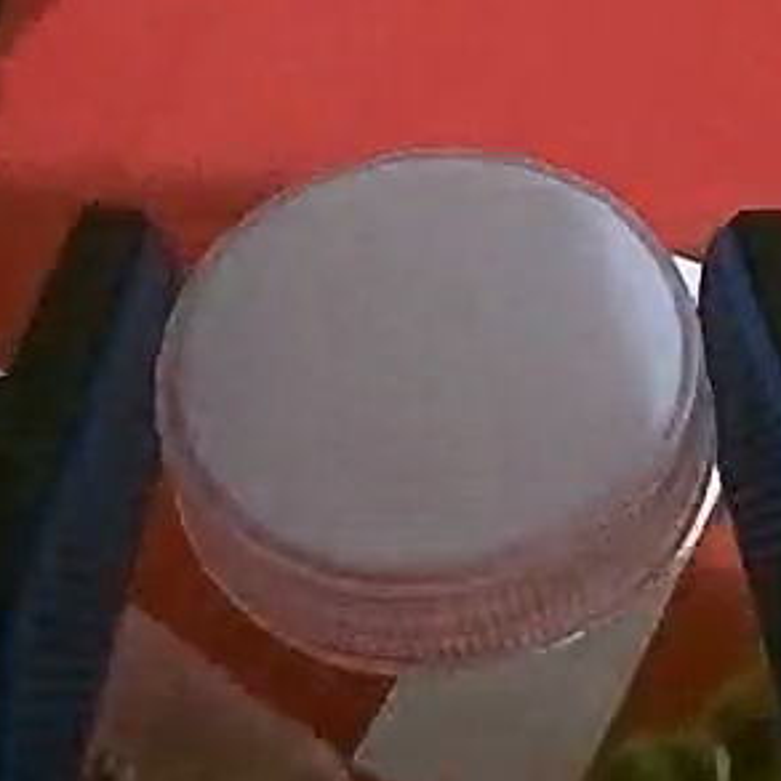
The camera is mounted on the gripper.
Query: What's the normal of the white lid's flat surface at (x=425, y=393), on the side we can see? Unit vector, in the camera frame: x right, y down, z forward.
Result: [-0.10, -0.50, -0.86]
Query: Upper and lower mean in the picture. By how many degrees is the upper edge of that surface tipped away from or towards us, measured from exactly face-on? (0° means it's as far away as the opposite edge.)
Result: 30 deg away from us
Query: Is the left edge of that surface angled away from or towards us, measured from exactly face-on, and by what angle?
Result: 6 deg away from us
